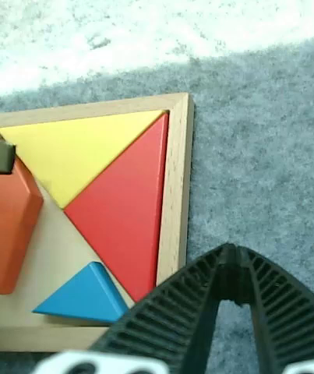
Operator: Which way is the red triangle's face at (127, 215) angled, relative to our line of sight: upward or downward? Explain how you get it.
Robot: Normal (right, down, forward): x=-0.43, y=-0.30, z=-0.85
Result: Up
